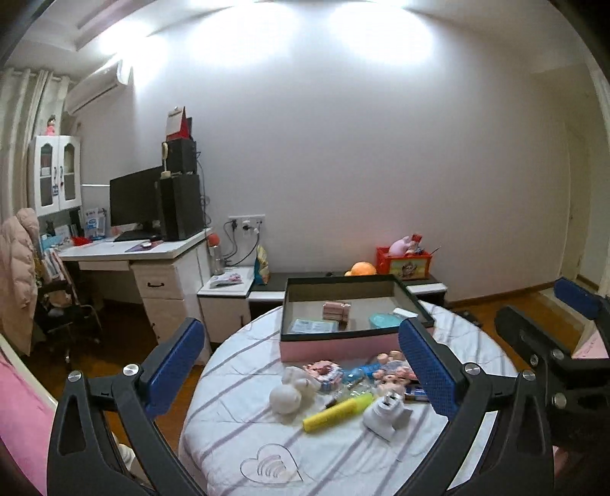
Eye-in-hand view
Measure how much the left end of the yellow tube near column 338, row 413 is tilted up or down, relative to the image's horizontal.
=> Down by 24°
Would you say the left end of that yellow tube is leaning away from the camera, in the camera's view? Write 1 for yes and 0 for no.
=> 0
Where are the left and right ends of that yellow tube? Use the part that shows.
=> column 303, row 427 and column 373, row 395
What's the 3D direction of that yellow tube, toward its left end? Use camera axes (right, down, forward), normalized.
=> x=-0.91, y=0.17, z=-0.39
